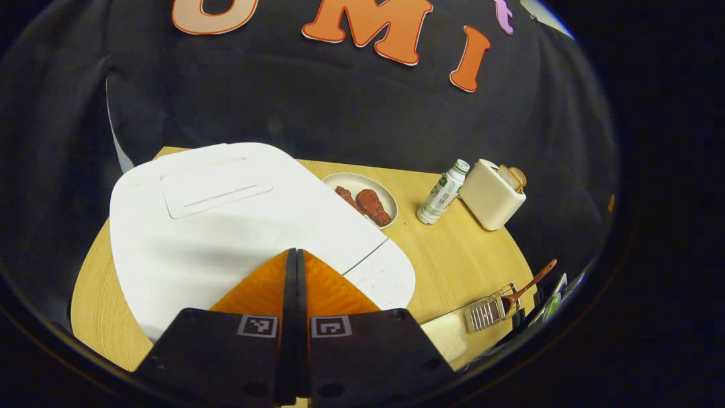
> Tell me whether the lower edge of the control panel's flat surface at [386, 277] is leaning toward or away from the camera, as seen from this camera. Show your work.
Normal (right, down, forward): x=0.26, y=-0.70, z=-0.67
Result: Toward
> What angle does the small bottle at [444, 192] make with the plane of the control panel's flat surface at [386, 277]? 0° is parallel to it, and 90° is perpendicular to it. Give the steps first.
Ends: lower [421, 222]; upper [464, 161]
Axis, upper to lower (right, down, forward): x=-0.41, y=0.74, z=0.53
Other normal: x=0.26, y=-0.70, z=-0.67
Result: 78 degrees
